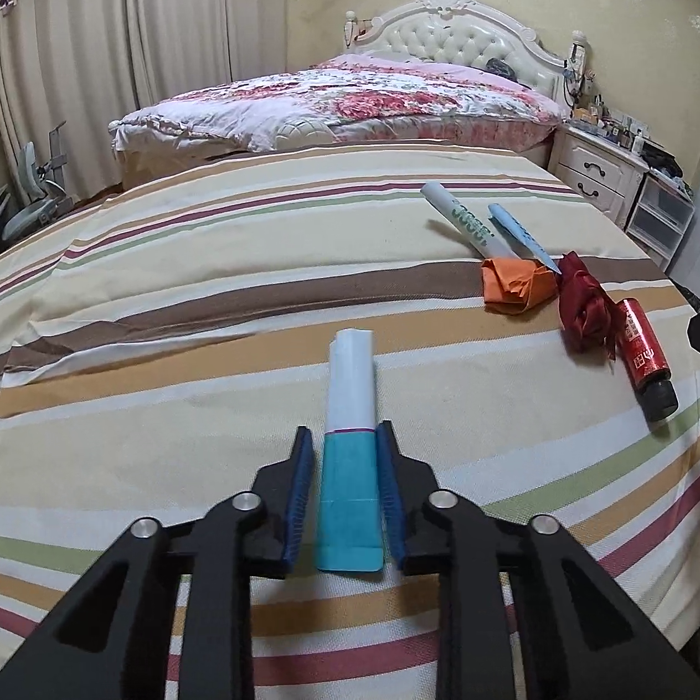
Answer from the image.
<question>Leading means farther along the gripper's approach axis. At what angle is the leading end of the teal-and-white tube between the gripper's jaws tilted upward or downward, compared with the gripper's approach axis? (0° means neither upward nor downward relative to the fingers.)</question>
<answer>38° up</answer>
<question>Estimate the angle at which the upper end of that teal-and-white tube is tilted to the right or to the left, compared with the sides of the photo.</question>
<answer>1° right</answer>
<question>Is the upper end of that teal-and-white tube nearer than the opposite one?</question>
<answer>nope</answer>
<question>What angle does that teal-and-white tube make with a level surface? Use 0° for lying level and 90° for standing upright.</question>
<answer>2°</answer>
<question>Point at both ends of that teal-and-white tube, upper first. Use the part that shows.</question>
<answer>(x=352, y=329) and (x=347, y=573)</answer>
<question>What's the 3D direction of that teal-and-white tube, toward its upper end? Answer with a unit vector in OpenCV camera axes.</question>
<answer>[0.02, -0.80, 0.60]</answer>
